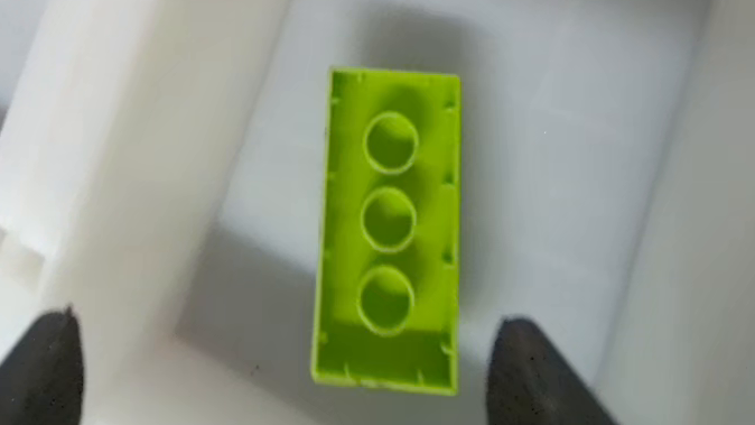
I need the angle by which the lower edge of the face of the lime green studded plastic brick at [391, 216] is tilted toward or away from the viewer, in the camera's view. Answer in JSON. {"direction": "away", "degrees": 2}
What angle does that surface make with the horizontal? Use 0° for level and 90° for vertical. 9 deg
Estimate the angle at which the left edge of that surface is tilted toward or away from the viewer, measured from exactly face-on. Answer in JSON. {"direction": "away", "degrees": 3}
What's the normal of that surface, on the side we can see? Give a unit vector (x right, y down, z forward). [-0.08, 0.02, -1.00]
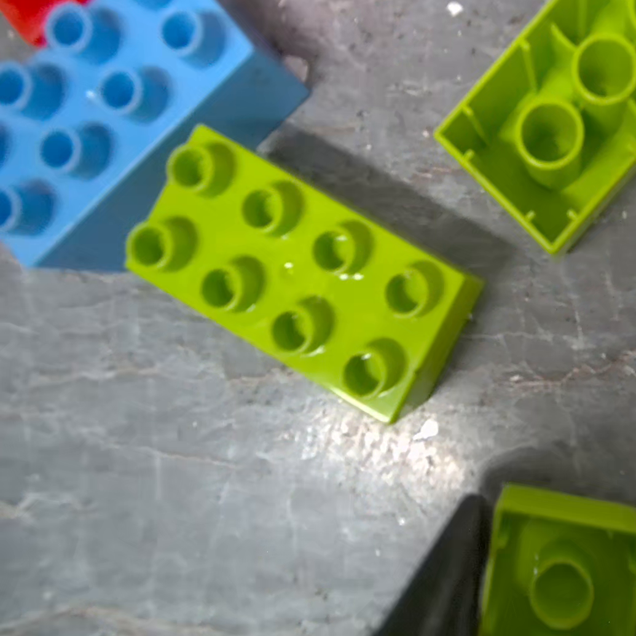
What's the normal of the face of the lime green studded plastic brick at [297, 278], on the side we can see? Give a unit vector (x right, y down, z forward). [-0.53, 0.00, -0.85]
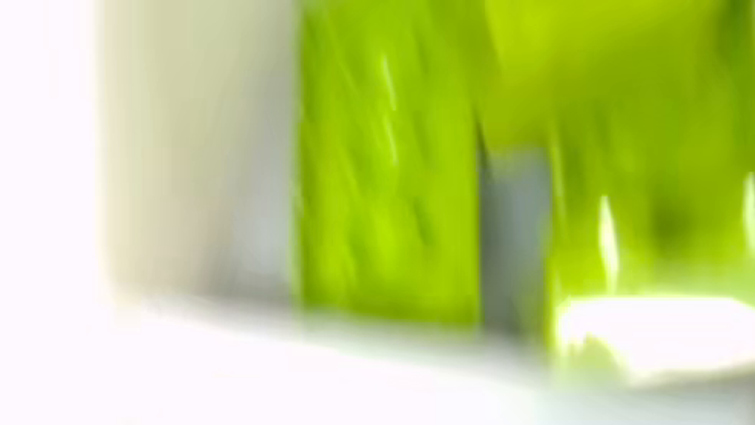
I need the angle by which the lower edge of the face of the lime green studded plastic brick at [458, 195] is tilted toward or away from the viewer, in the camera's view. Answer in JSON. {"direction": "toward", "degrees": 33}
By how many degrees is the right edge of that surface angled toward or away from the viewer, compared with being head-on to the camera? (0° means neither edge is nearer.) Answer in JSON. {"direction": "toward", "degrees": 2}
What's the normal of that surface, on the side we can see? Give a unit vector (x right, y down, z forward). [-0.09, -0.54, -0.84]
